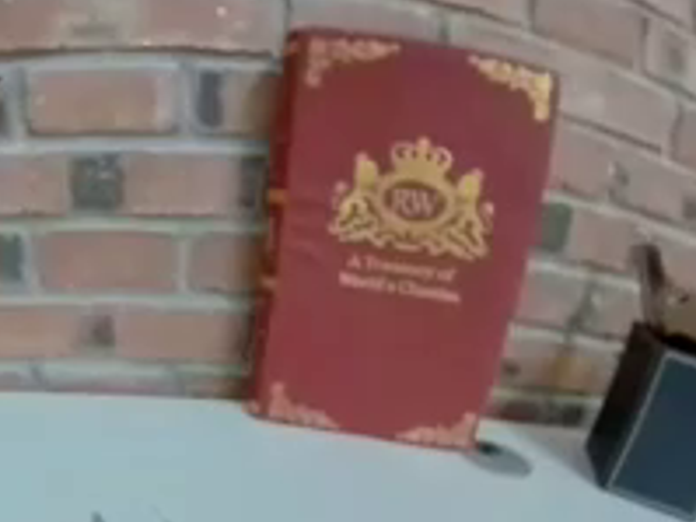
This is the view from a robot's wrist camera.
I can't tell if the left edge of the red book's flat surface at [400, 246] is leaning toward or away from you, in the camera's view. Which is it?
toward me

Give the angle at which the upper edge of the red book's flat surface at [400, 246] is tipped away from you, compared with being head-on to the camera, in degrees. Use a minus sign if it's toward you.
-8

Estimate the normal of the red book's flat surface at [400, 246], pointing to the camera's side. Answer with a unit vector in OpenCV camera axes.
(0.10, 0.15, -0.98)

